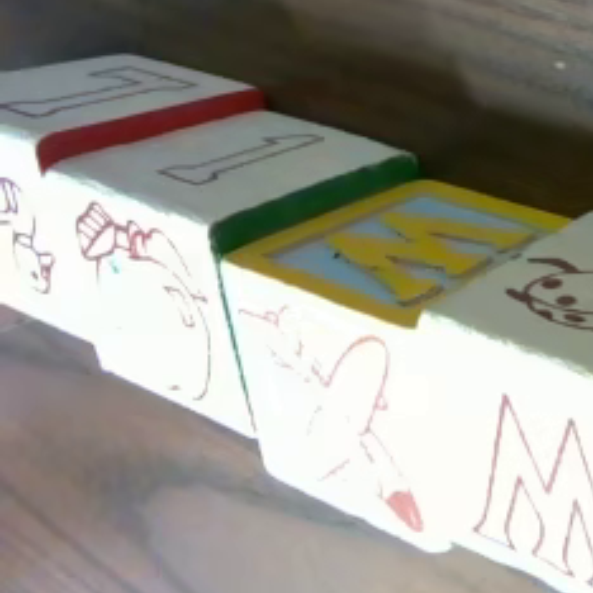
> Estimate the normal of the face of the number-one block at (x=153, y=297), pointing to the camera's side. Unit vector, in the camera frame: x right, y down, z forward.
(-0.77, 0.36, -0.52)
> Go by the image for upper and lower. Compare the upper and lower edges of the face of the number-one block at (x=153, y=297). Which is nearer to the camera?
Upper.
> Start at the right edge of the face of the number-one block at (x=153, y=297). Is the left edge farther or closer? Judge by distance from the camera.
Farther.
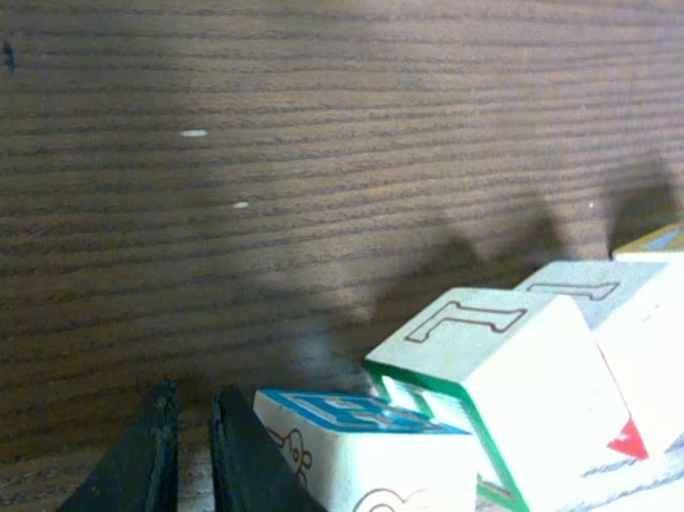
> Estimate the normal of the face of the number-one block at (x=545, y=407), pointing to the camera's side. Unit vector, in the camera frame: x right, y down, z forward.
(0.51, -0.04, -0.86)
